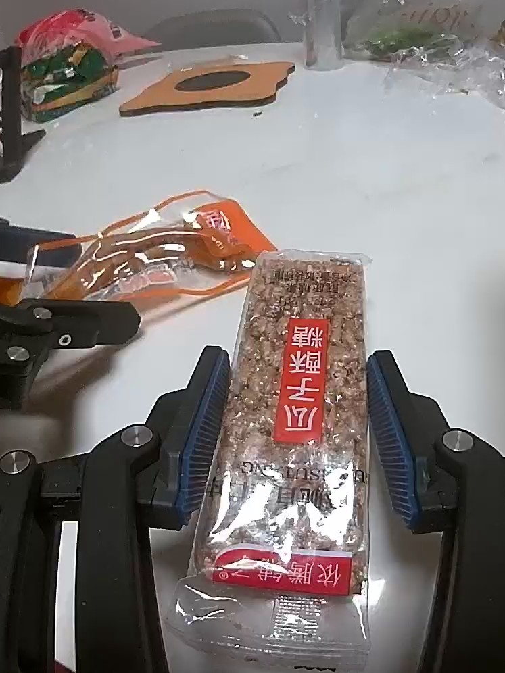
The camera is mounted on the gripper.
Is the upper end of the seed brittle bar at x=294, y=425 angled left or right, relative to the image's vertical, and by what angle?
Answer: Right by 6°
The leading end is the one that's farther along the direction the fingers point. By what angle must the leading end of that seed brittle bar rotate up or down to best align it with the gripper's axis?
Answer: Turn it down by 28°
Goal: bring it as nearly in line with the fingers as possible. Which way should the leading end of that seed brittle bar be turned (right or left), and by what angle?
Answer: Turn it left by 6°
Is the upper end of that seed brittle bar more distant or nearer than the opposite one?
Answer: More distant
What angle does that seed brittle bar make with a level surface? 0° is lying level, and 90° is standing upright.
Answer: 4°
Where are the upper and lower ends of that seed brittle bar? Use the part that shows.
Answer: x=311, y=253 and x=275, y=592
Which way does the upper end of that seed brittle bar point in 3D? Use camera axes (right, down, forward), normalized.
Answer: [0.16, -0.81, 0.57]
